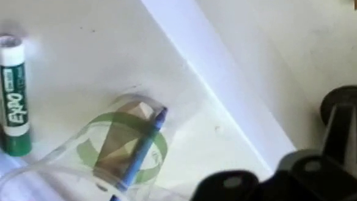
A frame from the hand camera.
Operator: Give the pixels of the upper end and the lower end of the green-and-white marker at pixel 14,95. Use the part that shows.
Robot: 12,33 and 16,157
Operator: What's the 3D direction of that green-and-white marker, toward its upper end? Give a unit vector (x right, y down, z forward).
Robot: [0.11, -0.77, -0.63]
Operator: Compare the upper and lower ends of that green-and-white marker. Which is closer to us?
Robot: upper
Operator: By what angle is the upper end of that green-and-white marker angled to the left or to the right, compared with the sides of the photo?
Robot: 2 degrees left
